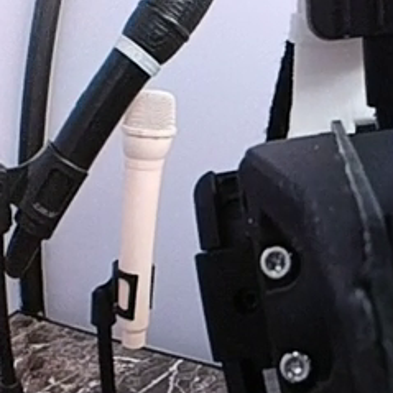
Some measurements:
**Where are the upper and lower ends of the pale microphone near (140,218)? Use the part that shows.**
(158,90) and (133,347)

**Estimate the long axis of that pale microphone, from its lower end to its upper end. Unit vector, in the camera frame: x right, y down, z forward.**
(0.13, -0.96, -0.27)

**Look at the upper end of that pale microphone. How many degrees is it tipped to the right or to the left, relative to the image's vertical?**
6 degrees right.

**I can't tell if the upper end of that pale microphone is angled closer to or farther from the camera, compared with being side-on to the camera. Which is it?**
Closer.

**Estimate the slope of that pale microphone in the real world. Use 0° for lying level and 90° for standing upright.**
87 degrees.

